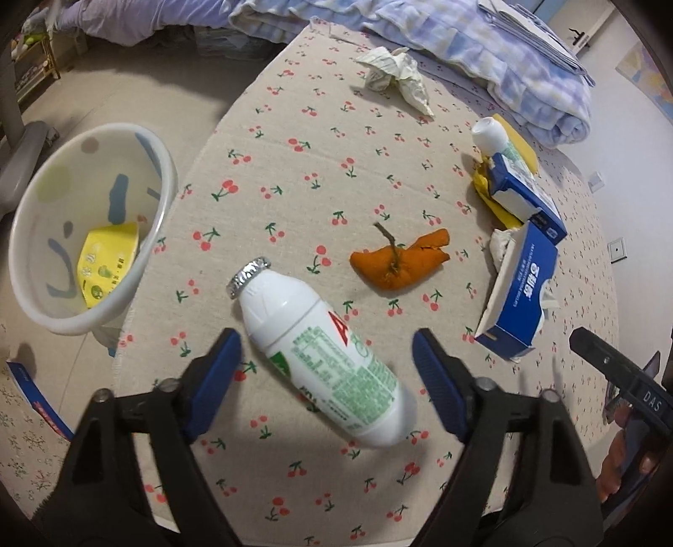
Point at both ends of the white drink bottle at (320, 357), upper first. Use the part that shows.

(243, 267) and (403, 439)

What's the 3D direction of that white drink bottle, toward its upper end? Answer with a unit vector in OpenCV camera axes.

[-0.66, -0.75, 0.02]

